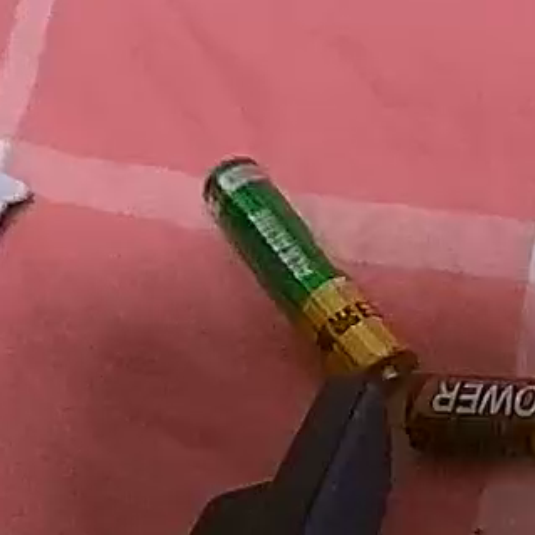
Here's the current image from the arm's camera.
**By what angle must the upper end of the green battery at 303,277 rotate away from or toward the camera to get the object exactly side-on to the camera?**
turn it toward the camera by 34 degrees

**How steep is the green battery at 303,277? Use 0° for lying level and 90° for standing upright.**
5 degrees

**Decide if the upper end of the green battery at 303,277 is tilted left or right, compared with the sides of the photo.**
left

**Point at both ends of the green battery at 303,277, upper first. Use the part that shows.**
217,165 and 392,387

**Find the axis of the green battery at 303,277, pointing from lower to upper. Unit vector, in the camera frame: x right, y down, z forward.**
[-0.50, -0.65, 0.58]

